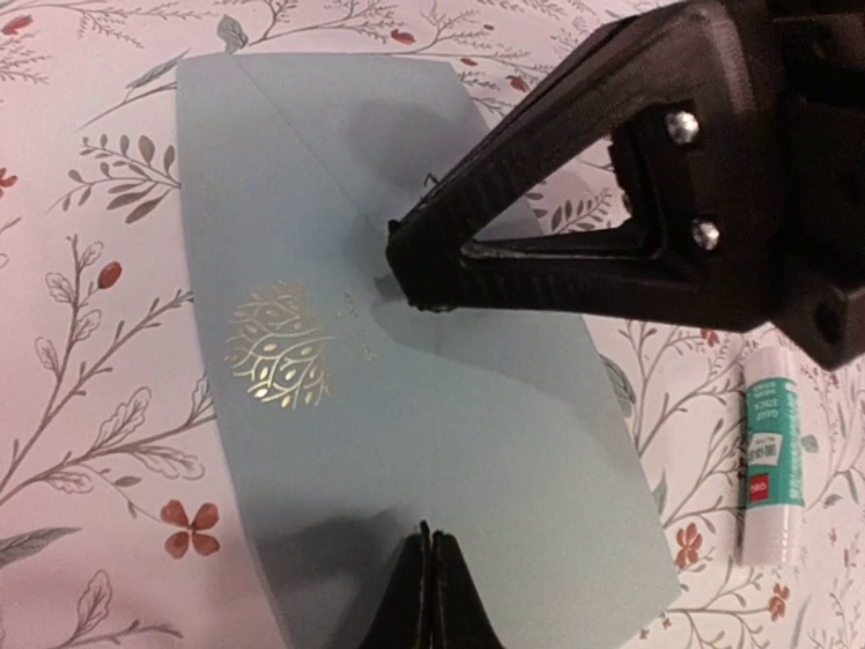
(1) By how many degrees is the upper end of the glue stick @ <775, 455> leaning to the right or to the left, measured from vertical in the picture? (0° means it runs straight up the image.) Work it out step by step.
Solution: Ends: upper <769, 347>; lower <769, 564>
Result: 0 degrees
